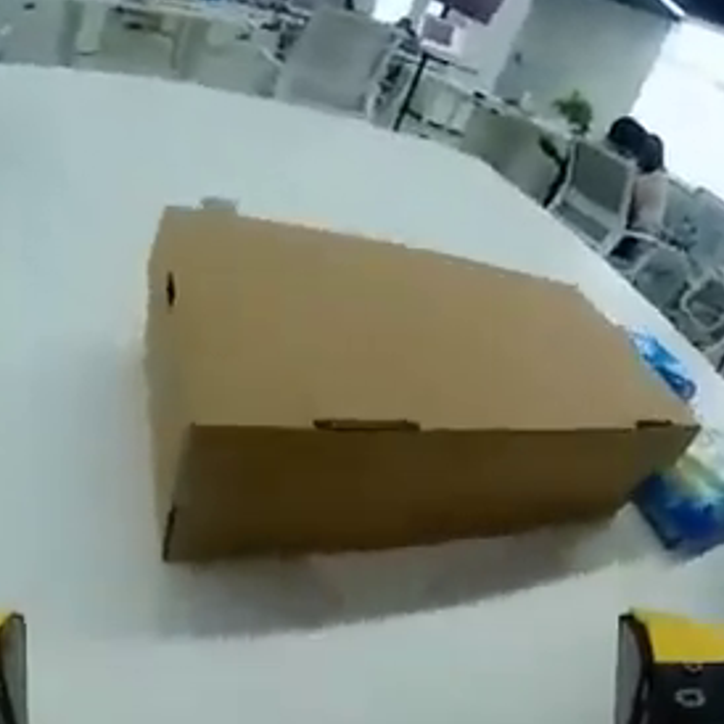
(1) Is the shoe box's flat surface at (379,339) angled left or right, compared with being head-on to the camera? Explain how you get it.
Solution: Normal (right, down, forward): [0.34, -0.76, -0.56]
Result: right
